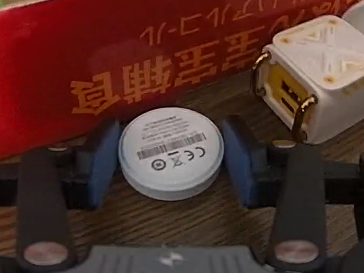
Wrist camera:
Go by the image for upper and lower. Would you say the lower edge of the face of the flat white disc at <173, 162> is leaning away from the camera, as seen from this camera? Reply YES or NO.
NO
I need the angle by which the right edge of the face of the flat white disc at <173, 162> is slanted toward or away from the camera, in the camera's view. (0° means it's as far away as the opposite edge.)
0 degrees
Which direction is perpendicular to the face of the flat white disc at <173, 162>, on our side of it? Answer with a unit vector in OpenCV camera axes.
[0.02, -0.39, -0.92]
